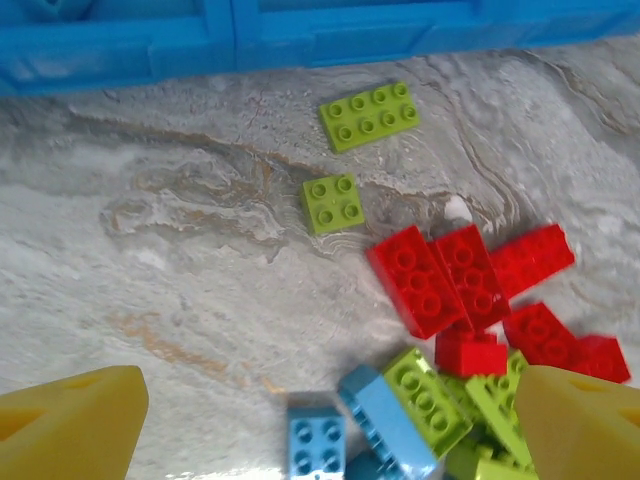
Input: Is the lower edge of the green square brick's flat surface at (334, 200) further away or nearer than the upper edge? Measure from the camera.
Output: nearer
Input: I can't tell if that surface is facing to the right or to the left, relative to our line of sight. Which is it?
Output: right
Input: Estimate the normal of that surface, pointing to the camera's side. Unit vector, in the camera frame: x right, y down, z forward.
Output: [0.19, -0.10, -0.98]
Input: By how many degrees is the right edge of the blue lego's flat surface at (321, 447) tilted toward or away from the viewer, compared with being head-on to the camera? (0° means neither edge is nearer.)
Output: away by 13 degrees
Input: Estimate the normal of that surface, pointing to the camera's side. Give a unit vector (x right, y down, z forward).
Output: [0.22, -0.17, -0.96]
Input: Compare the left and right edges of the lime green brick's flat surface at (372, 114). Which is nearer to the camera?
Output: left
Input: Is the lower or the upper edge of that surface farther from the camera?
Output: upper
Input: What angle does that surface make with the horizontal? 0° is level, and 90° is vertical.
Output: 1 degree
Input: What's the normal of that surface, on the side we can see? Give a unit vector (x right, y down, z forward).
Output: [0.21, -0.12, -0.97]
